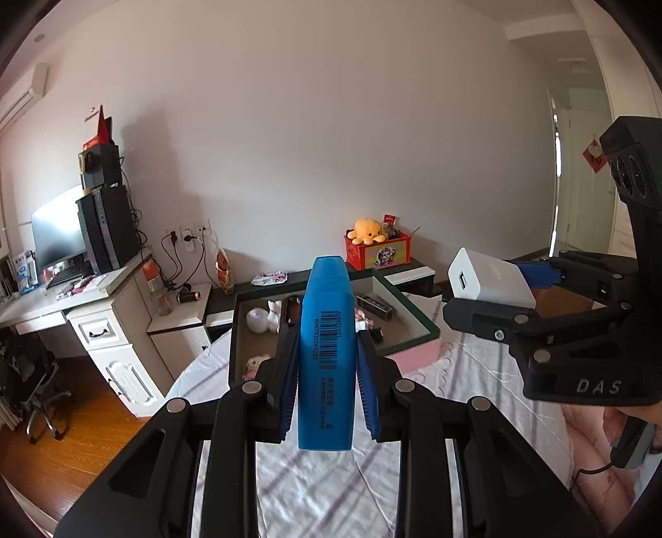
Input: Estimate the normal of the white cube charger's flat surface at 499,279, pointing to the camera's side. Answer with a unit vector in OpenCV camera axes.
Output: [0.18, -0.71, -0.68]
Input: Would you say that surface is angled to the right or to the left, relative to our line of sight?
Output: To the right
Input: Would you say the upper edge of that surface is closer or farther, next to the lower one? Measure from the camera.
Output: Farther
